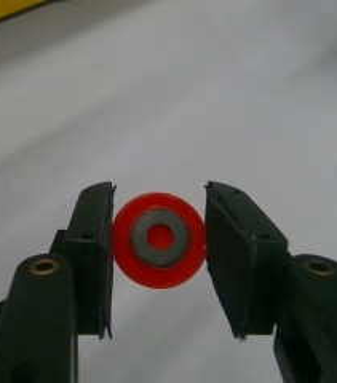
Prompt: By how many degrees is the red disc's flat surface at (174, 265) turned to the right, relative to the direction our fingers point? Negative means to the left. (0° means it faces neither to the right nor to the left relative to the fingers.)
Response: -6

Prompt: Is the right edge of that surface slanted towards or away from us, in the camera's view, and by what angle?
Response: 3° away

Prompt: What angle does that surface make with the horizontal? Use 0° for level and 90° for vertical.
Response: 31°

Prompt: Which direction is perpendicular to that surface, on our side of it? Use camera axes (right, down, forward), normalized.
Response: x=0.03, y=-0.05, z=-1.00

